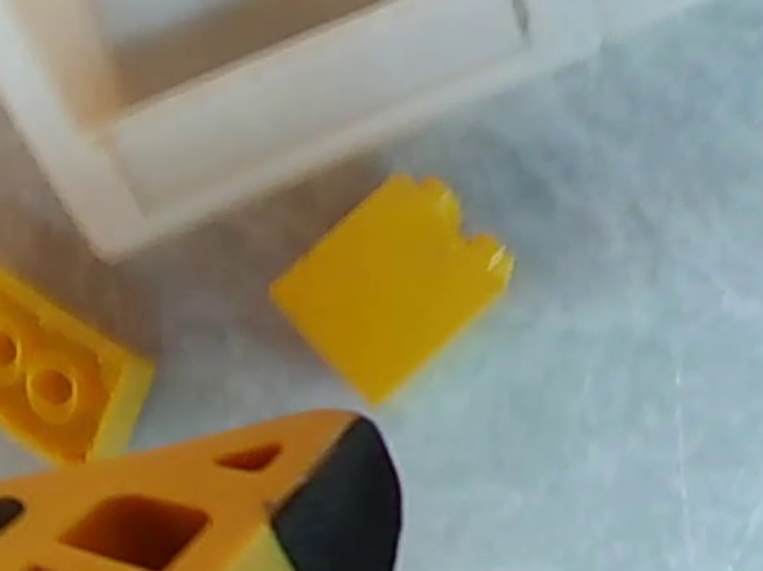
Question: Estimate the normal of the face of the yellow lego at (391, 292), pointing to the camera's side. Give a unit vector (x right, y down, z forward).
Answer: [-0.09, -0.08, -0.99]

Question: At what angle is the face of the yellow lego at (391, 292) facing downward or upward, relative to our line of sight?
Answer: 5° up

